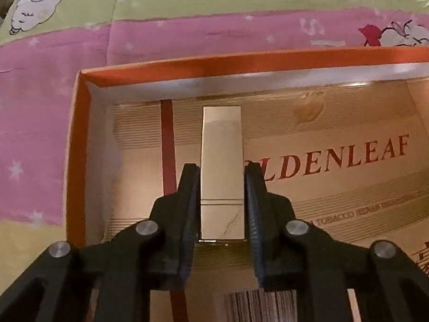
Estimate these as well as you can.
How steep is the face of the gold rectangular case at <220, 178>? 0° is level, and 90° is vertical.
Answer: 5 degrees
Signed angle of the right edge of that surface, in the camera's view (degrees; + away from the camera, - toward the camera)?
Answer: -2
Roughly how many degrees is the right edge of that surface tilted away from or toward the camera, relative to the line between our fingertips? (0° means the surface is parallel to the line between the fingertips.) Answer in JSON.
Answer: {"direction": "toward", "degrees": 2}
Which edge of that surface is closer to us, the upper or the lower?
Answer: Lower
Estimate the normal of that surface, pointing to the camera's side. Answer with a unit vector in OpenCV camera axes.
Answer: [-0.06, -0.37, -0.93]
